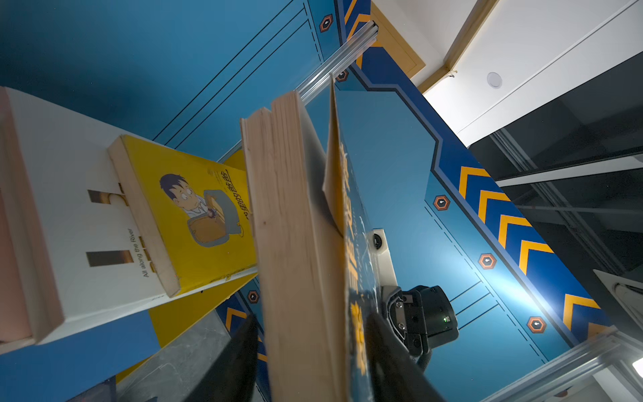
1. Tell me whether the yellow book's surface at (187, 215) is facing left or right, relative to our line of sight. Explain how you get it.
Normal (right, down, forward): [0.83, -0.53, -0.17]
Result: Right
